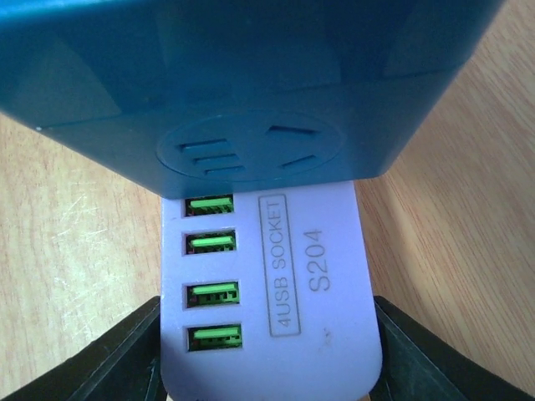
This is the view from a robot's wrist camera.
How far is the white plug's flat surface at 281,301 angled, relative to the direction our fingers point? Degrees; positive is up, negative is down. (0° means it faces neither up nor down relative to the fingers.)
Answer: 41
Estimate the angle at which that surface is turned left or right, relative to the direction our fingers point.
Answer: left by 4 degrees
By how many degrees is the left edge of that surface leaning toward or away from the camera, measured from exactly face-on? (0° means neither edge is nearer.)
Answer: away from the camera by 1 degree
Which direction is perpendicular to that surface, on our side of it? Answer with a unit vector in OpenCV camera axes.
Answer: [-0.06, -0.25, -0.97]
